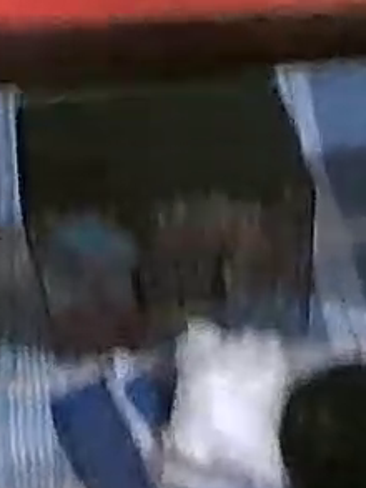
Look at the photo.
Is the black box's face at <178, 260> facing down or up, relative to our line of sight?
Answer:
Down.
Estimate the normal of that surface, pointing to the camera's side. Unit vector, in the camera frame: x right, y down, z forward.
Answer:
x=0.16, y=0.76, z=-0.63
